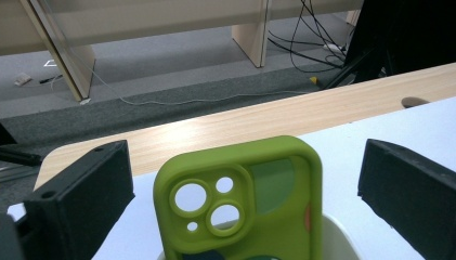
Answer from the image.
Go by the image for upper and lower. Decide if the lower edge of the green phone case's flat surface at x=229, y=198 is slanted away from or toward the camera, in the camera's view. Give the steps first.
Normal (right, down, forward): [0.19, 0.27, -0.94]
Result: Away

